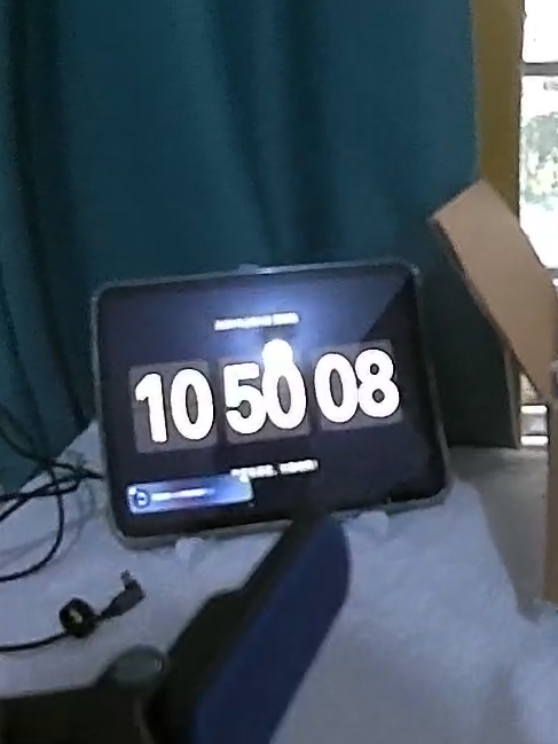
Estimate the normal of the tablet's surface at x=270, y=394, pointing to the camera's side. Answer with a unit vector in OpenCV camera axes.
[0.01, -0.16, -0.99]
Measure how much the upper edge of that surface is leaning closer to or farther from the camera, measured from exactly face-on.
8° farther
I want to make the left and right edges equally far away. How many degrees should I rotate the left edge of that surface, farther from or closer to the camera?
0°
